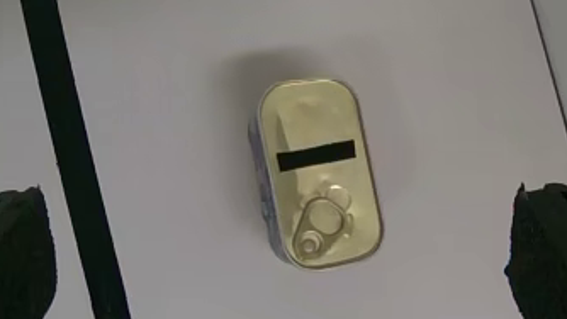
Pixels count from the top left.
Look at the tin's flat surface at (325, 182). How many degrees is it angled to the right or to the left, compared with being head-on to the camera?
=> right by 13 degrees
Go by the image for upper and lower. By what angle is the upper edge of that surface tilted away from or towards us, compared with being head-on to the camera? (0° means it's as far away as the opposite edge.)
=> away by 6 degrees
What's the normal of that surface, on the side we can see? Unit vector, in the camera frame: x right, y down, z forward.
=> [0.17, -0.14, -0.98]
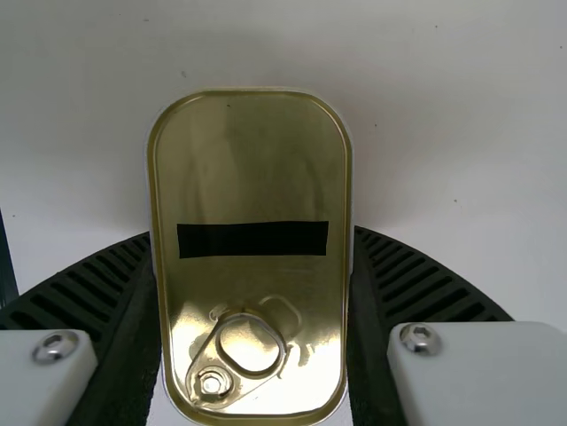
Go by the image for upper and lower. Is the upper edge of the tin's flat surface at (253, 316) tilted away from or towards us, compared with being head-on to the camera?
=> towards
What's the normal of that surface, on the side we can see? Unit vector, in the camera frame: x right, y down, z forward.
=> [0.01, 0.15, -0.99]
